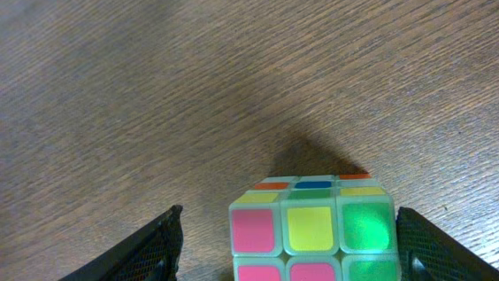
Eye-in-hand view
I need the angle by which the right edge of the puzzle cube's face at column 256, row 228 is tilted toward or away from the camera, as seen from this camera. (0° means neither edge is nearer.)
Toward the camera by 17 degrees
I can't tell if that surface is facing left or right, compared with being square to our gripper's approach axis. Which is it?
Left
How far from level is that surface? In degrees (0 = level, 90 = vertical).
2 degrees
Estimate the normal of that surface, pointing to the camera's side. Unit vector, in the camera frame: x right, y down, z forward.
(-0.31, -0.01, -0.95)
